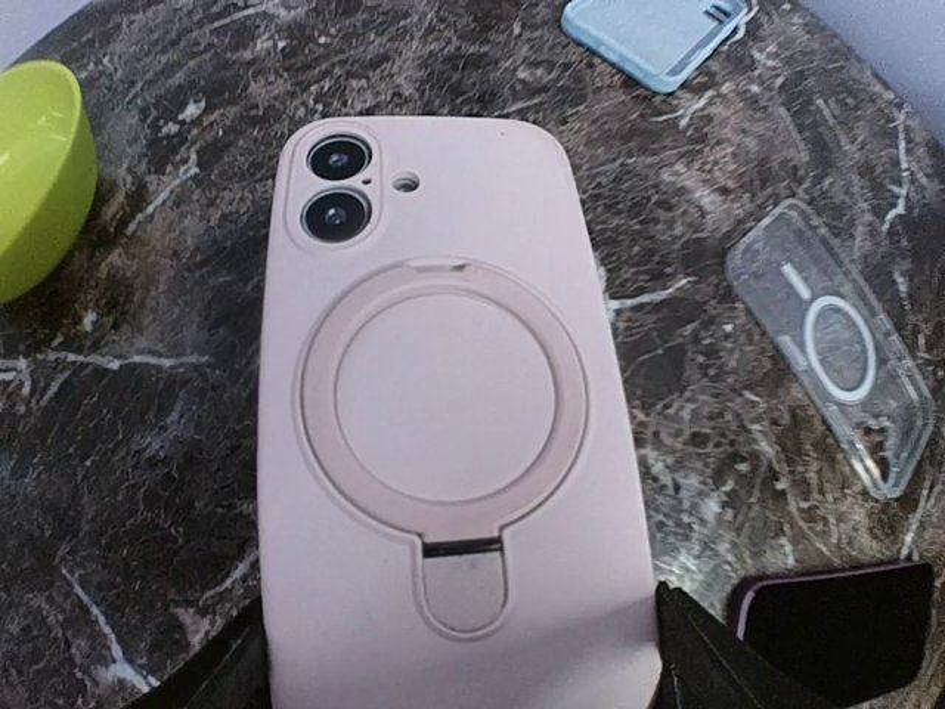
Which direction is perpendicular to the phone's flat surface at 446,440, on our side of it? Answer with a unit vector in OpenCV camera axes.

[0.11, -0.35, -0.93]

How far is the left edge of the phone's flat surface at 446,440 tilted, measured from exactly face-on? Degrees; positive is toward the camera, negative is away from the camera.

4

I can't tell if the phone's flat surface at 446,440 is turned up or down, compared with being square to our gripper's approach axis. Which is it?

up

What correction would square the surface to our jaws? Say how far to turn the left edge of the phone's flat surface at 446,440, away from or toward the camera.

turn it 6° away from the camera

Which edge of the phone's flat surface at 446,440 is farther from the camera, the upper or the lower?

the upper edge

